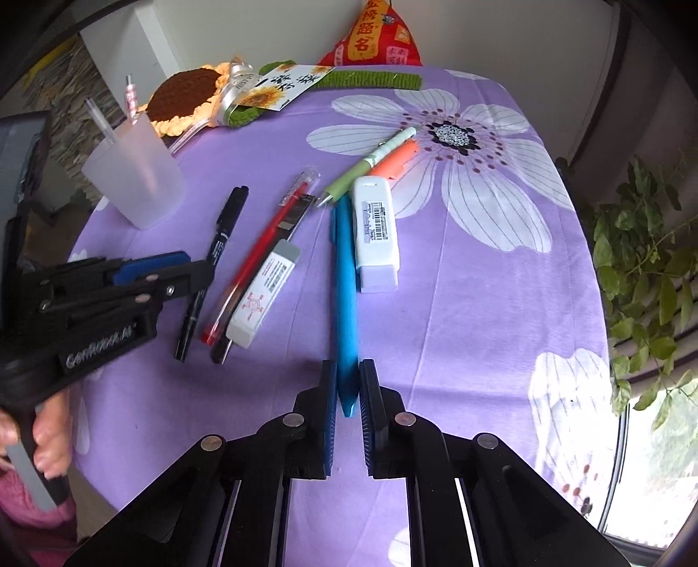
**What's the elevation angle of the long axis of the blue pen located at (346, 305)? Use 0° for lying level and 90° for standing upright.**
2°.

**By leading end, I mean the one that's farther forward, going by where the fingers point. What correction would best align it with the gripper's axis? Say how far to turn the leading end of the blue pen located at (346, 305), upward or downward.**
Turn it 50° downward.

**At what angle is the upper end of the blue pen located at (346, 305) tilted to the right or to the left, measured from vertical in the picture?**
2° to the left.

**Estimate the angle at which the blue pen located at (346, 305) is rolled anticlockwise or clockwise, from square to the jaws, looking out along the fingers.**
2° anticlockwise.

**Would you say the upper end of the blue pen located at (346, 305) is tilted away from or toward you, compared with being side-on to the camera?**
Away from me.

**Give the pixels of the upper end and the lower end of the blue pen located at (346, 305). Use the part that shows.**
(343, 193) and (349, 417)

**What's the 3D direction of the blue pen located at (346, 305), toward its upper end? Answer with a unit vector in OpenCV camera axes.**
[-0.03, -0.88, 0.48]

